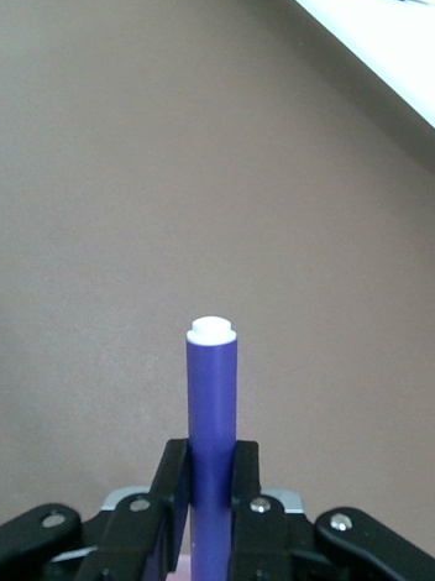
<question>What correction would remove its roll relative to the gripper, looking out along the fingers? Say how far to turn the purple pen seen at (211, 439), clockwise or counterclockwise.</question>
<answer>Turn it 3 deg counterclockwise.</answer>
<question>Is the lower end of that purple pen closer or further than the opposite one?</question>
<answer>Further.</answer>
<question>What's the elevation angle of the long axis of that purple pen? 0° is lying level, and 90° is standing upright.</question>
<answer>39 deg.</answer>
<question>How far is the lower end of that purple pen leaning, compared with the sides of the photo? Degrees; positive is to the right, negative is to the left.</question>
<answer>-1</answer>
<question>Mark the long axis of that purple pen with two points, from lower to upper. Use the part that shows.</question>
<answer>(209, 580) and (213, 317)</answer>
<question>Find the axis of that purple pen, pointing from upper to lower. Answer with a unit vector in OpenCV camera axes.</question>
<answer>(-0.02, 0.98, 0.21)</answer>
